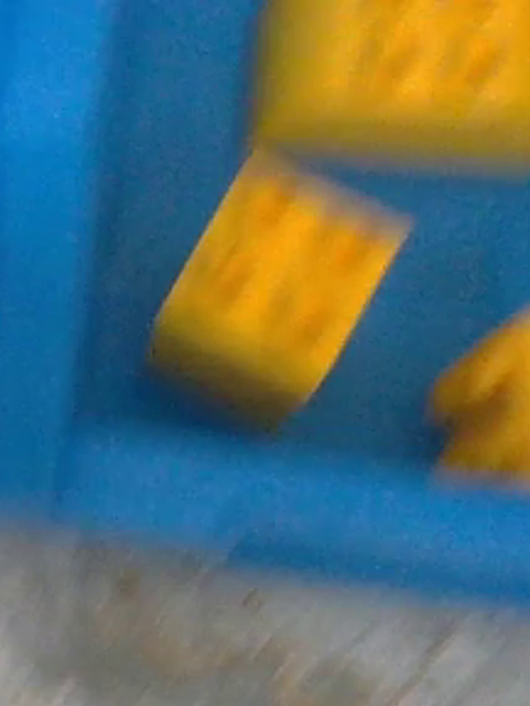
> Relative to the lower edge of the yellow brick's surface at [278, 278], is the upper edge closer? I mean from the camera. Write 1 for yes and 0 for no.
0
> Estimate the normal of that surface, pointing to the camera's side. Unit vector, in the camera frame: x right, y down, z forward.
x=0.20, y=-0.32, z=-0.92
